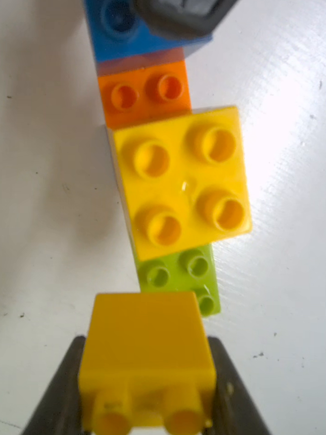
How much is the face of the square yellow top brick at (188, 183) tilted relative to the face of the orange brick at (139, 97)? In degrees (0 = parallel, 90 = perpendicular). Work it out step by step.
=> Normal (right, down, forward): (0.12, 0.31, -0.94)
Other normal: (0.04, 0.23, -0.97)
Result: 6°
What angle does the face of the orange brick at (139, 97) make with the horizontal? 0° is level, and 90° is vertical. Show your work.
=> Normal (right, down, forward): (0.04, 0.23, -0.97)
Up: (0.20, 0.29, -0.93)
Result: 10°
